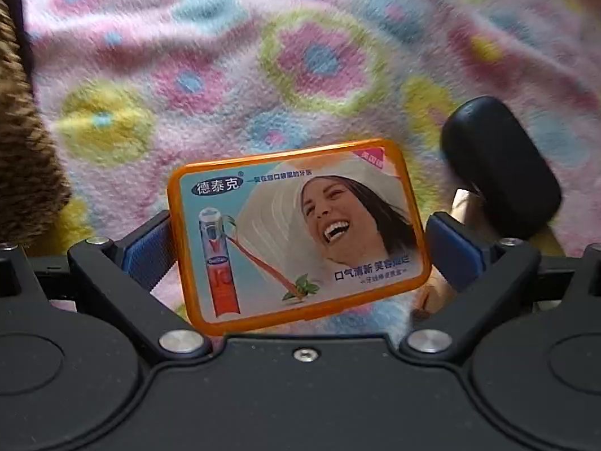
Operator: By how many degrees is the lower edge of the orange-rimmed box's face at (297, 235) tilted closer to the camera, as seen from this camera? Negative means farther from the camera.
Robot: 6
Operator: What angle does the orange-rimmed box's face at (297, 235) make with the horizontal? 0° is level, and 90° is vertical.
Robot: 9 degrees
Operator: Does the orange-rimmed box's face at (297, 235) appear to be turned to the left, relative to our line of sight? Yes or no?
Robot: No
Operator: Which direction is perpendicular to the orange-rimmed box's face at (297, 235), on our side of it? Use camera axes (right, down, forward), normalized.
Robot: [0.17, -0.14, -0.98]
